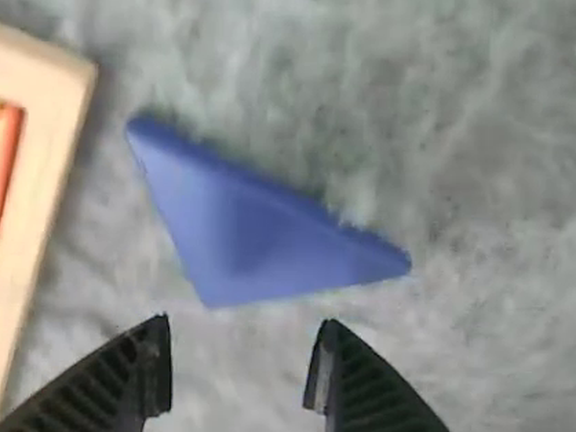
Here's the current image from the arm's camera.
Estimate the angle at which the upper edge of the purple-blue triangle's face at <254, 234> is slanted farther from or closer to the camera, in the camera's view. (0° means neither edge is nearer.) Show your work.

Normal (right, down, forward): [0.02, 0.56, -0.83]
Result: 35 degrees closer

